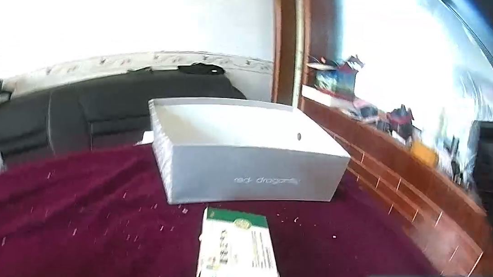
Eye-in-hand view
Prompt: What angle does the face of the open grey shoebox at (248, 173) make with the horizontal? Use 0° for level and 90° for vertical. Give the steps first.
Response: Normal (right, down, forward): x=0.35, y=0.45, z=-0.82
Up: x=0.15, y=-0.95, z=-0.28
Result: 81°

